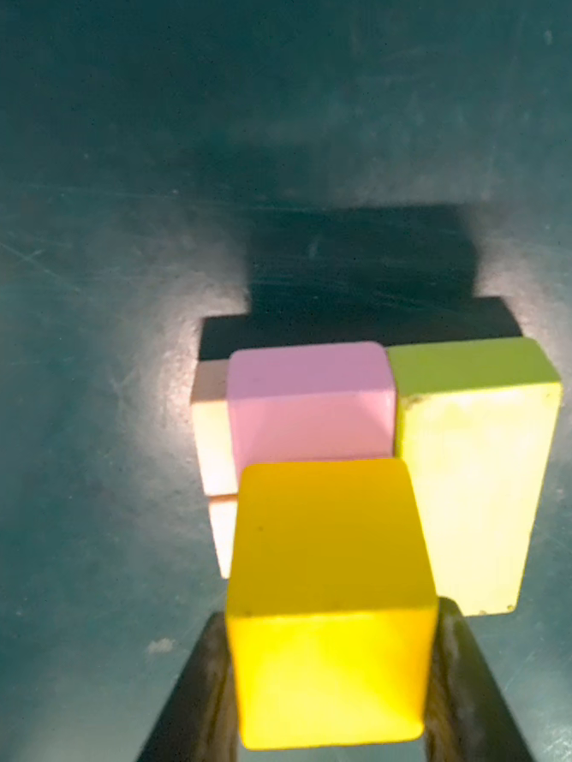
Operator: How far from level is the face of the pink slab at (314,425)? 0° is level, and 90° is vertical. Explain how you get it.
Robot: Normal (right, down, forward): x=0.00, y=0.49, z=-0.87
Up: x=0.02, y=0.59, z=-0.81
Result: 7 deg.
